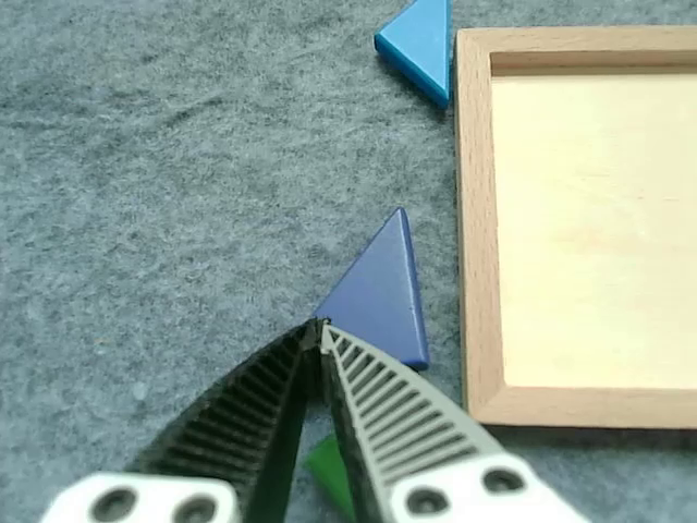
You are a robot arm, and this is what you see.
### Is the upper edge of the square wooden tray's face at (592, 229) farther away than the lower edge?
yes

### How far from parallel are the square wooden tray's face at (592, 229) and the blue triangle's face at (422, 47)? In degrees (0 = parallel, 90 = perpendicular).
2°

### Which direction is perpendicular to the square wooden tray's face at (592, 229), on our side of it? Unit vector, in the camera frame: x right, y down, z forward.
x=-0.04, y=-0.25, z=-0.97

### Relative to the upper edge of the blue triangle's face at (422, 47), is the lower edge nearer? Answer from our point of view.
yes

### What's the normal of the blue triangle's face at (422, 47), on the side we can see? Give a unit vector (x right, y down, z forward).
x=-0.07, y=-0.26, z=-0.96

